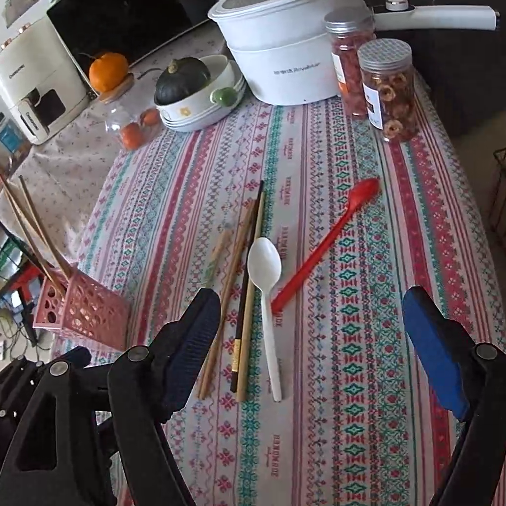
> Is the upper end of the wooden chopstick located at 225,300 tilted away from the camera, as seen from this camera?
Yes
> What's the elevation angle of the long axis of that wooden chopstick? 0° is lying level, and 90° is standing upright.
0 degrees
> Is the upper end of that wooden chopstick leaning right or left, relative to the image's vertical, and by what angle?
Right by 13 degrees
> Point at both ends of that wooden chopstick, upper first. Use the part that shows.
251,200 and 204,400
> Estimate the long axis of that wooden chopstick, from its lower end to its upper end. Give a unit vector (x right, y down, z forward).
(0.22, -0.90, 0.39)
